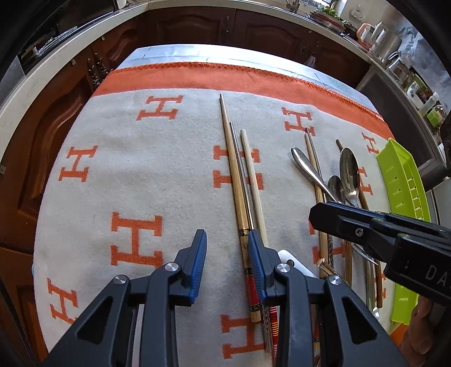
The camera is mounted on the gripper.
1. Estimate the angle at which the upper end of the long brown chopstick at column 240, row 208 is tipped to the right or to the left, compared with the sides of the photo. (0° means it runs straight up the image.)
8° to the left
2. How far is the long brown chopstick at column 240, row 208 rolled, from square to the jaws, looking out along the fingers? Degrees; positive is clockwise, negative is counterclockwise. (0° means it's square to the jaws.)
-8
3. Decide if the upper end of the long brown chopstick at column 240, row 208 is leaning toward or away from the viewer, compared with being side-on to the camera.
Away from the viewer
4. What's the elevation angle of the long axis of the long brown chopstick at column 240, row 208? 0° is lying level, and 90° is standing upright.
1°
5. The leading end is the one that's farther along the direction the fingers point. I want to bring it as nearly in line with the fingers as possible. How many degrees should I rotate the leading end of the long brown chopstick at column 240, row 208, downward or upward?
Turn it 53° downward
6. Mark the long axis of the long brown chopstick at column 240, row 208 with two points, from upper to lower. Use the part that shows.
column 221, row 94 and column 254, row 322
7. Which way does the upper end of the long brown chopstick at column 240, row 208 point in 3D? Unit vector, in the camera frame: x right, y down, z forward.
x=-0.12, y=-0.91, z=0.40
